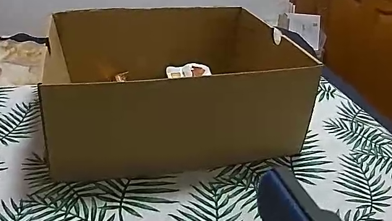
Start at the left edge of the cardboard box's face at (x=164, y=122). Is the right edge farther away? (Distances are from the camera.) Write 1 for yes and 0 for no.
1

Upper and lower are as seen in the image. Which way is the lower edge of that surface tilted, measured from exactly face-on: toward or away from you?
away from me

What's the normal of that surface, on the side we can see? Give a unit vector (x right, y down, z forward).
x=0.30, y=0.55, z=-0.78

